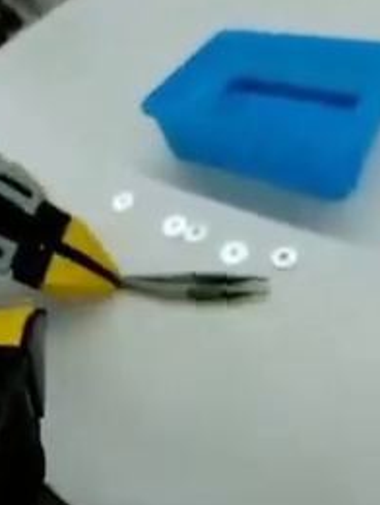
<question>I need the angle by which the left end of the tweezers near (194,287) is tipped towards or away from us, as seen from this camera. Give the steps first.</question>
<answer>Ends: left (121,283); right (268,286)
Axis, right to left (right, down, forward): [-0.94, 0.01, 0.34]
Result: Away from us by 20 deg.</answer>
